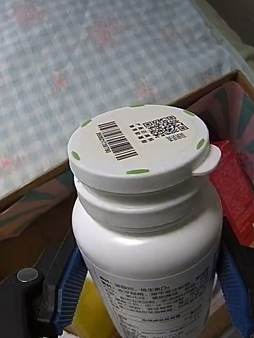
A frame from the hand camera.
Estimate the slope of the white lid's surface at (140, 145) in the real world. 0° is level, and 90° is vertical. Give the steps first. Normal (right, down, forward): [-0.15, -0.78, -0.60]
Up: [0.15, -0.22, -0.97]
Result: 43°
